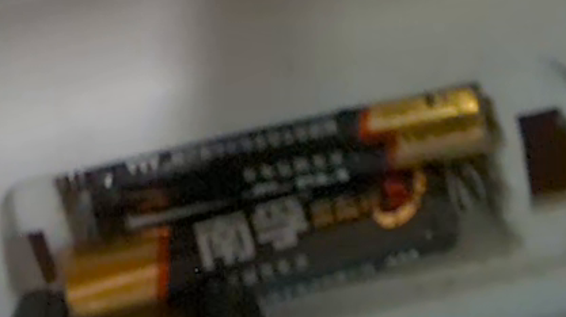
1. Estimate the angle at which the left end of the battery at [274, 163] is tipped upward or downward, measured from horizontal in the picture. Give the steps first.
Ends: left [62, 215]; right [490, 110]
Result: downward by 14 degrees
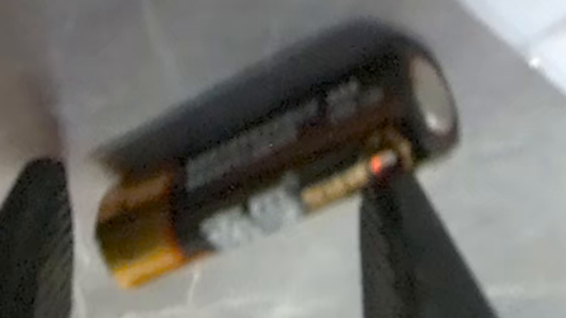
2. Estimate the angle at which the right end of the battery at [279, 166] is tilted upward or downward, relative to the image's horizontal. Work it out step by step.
Ends: right [445, 79]; left [102, 259]
Result: upward by 28 degrees
